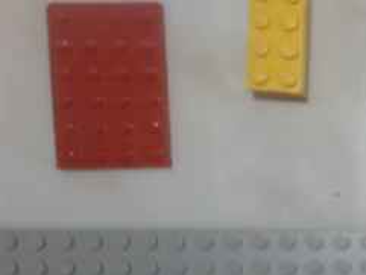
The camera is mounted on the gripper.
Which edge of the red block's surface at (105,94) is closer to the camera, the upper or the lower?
lower
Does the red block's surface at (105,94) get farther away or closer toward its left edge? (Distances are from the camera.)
farther away
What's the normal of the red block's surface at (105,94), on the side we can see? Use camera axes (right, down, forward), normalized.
x=-0.30, y=-0.13, z=-0.94
